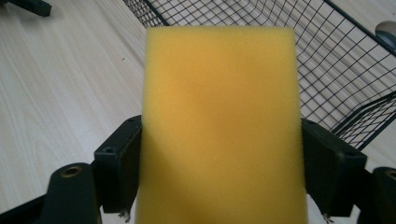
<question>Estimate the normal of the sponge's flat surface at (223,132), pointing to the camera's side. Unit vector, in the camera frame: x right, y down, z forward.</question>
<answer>(0.01, -0.12, -0.99)</answer>
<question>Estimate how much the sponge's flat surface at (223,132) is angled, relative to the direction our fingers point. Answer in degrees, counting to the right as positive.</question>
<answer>0</answer>
